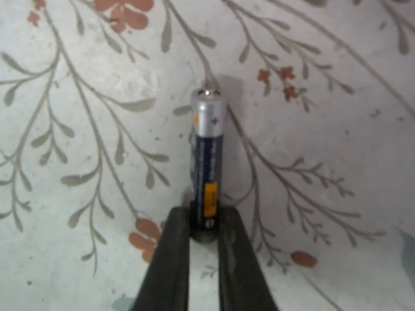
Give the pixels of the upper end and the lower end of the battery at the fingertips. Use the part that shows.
(210, 88) and (201, 241)
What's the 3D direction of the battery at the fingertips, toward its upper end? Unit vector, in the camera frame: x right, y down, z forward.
(0.06, -0.86, -0.50)
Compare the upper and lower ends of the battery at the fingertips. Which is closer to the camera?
upper
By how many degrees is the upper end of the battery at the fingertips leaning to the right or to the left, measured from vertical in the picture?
right by 3°
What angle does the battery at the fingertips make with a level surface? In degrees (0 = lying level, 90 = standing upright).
2°
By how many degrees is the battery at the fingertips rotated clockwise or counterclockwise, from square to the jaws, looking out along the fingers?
CW by 3°
